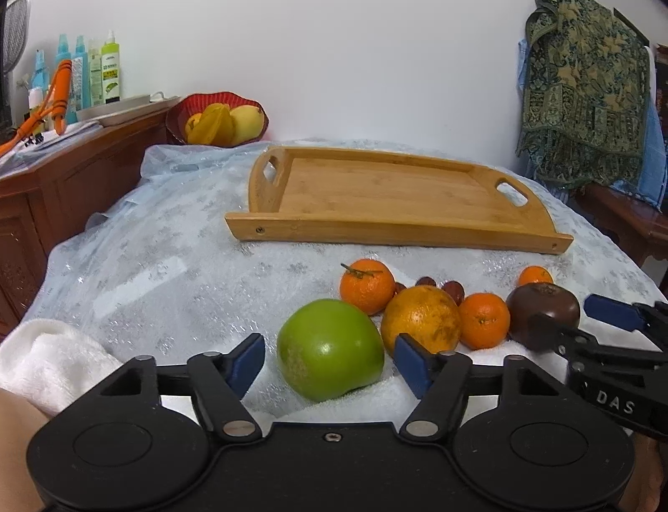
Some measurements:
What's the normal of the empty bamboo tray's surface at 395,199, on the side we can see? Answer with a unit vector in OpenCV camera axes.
(0.06, -0.84, -0.54)
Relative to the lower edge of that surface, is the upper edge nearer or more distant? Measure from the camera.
more distant
